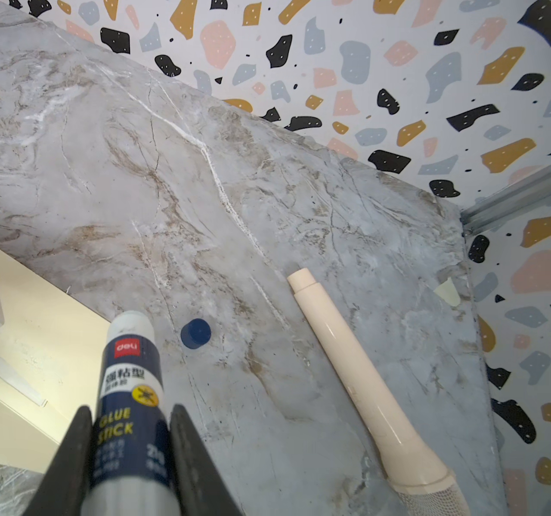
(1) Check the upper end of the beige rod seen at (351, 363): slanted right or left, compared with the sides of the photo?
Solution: Left.
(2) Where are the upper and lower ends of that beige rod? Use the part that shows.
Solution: (295, 272) and (430, 493)
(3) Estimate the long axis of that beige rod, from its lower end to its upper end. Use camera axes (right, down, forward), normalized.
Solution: x=-0.48, y=-0.84, z=0.24
